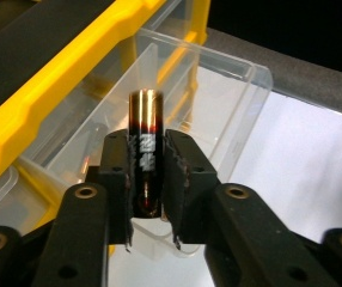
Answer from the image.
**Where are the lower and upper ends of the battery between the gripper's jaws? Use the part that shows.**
<148, 217> and <146, 90>

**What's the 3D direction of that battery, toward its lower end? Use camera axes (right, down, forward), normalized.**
(0.01, 1.00, 0.05)

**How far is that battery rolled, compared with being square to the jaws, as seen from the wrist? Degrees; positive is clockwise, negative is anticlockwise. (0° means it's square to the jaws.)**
-1

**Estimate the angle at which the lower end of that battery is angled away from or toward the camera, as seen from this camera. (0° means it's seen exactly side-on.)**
5 degrees away

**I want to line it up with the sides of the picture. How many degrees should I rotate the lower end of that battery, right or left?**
turn it 1 degree left

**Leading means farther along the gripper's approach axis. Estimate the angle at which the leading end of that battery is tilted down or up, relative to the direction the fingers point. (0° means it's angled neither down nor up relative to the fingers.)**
75 degrees up

